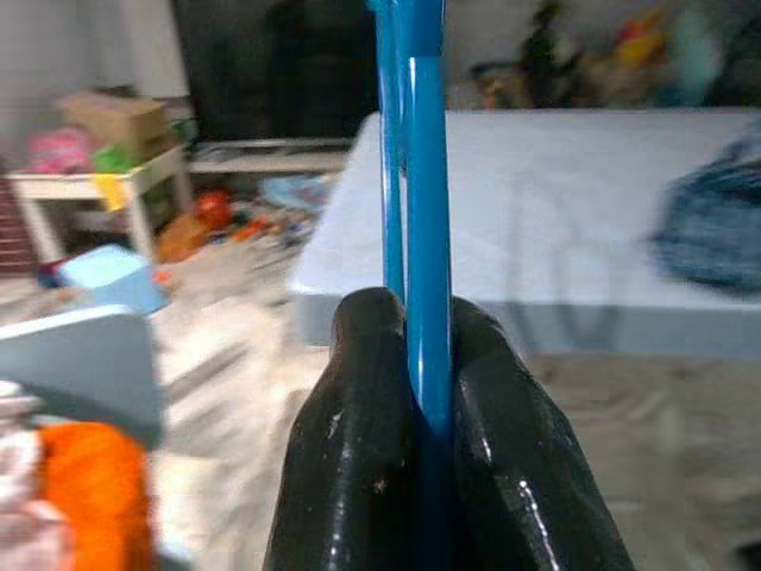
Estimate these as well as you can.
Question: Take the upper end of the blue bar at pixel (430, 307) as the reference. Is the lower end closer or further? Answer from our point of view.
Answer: Closer.

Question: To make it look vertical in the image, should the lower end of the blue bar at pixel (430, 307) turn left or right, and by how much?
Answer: Turn it 1 deg left.

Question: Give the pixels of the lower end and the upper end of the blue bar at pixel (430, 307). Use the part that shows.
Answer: (435, 570) and (424, 56)

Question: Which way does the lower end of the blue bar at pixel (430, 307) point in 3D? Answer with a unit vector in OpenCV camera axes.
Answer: x=-0.01, y=0.95, z=-0.32

